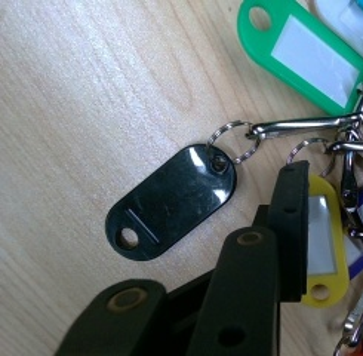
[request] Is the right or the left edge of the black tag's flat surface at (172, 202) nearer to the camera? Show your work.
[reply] Normal (right, down, forward): (-0.26, 0.18, -0.95)
Result: The right edge
